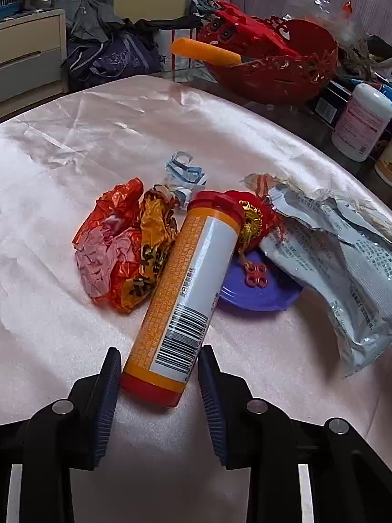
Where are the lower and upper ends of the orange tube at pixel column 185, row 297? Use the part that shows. column 145, row 402 and column 223, row 190
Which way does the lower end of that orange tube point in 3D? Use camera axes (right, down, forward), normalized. [-0.32, 0.89, -0.32]
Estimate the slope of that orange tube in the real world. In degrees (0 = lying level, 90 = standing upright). 17 degrees
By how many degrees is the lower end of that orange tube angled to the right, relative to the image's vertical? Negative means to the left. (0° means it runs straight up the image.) -20
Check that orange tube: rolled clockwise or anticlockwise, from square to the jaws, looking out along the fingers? clockwise
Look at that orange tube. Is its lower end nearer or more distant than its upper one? nearer
